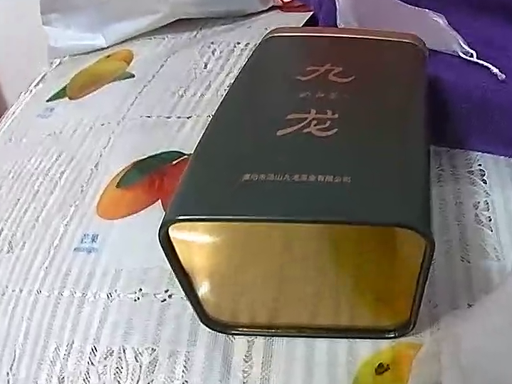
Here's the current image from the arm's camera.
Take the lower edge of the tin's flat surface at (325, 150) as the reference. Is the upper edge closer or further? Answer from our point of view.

Further

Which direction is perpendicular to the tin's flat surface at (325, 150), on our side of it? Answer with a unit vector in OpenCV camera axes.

x=-0.15, y=-0.71, z=-0.69

